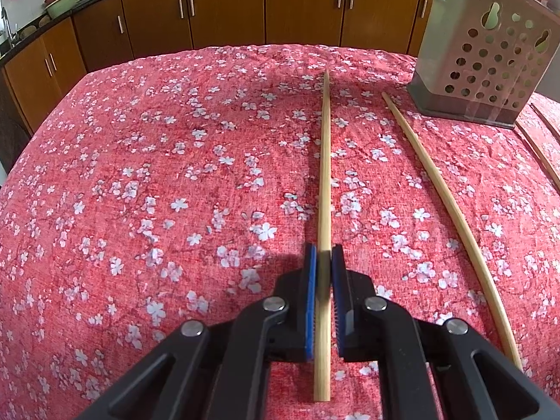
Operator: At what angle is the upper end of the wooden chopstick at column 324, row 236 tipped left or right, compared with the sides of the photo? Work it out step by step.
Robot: Ends: upper column 326, row 69; lower column 321, row 401
Result: Right by 1 degree
